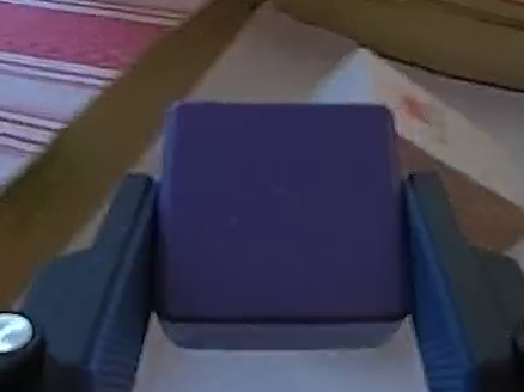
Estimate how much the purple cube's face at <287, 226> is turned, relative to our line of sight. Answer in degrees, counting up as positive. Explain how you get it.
Normal (right, down, forward): (-0.01, -0.41, -0.91)
Result: 22

